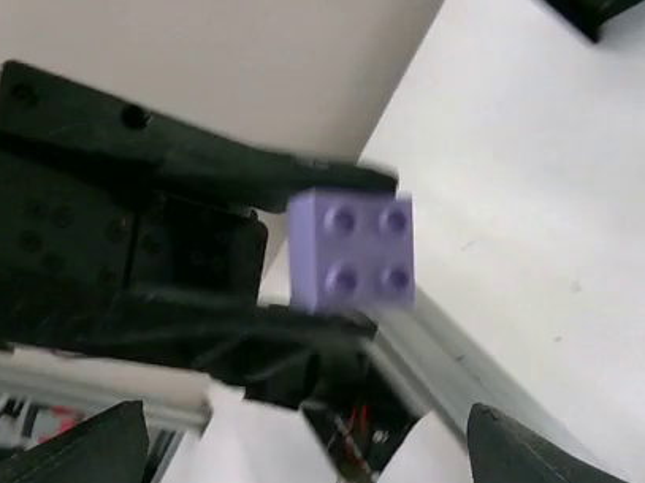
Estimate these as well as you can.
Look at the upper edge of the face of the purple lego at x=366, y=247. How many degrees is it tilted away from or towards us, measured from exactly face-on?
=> Away by 8 degrees.
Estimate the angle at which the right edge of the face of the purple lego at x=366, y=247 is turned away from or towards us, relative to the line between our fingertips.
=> Away by 10 degrees.
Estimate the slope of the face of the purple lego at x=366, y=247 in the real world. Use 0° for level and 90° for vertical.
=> 68 degrees.
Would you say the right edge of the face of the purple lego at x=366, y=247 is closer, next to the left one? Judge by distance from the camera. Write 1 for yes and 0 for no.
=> 0
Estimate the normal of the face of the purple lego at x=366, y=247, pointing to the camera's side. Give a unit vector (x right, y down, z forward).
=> x=0.16, y=-0.15, z=-0.98
